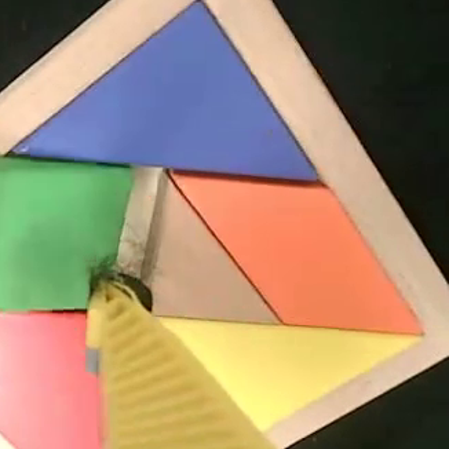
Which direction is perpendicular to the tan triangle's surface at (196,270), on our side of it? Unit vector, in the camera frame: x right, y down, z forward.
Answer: (0.25, 0.47, -0.85)
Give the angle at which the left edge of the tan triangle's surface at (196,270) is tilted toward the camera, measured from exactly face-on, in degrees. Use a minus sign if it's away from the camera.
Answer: 14
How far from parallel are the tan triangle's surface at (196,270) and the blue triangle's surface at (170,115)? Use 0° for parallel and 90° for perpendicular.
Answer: 1 degree
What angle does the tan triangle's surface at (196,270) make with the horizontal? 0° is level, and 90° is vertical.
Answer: 3 degrees
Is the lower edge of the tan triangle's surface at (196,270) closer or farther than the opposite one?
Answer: farther
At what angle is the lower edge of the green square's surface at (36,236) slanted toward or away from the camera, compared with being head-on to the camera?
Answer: away by 17 degrees
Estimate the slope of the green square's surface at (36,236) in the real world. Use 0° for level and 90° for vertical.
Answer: 19 degrees
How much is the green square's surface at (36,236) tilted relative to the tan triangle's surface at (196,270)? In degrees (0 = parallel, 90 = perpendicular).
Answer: 21 degrees
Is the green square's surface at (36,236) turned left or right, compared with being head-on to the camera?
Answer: right
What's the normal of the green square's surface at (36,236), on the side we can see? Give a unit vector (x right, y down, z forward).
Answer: (0.54, 0.26, -0.80)
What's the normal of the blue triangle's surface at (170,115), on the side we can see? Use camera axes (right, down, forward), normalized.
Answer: (0.27, 0.47, -0.84)
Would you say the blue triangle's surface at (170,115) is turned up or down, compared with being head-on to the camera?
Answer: down
